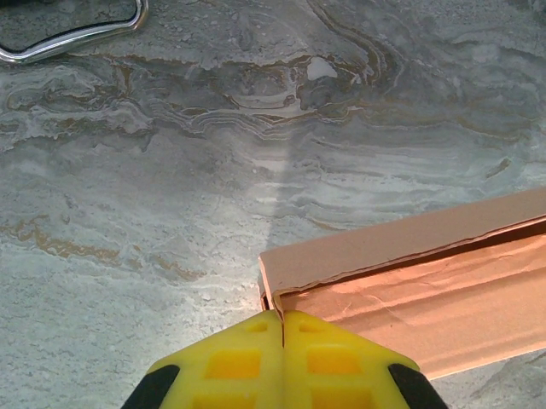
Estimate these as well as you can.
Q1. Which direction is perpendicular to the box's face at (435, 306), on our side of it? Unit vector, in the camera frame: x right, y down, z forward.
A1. [0.08, -0.19, -0.98]

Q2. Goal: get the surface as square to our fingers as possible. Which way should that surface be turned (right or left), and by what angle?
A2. Turn it 8° left.

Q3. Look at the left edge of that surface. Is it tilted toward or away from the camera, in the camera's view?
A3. Toward.

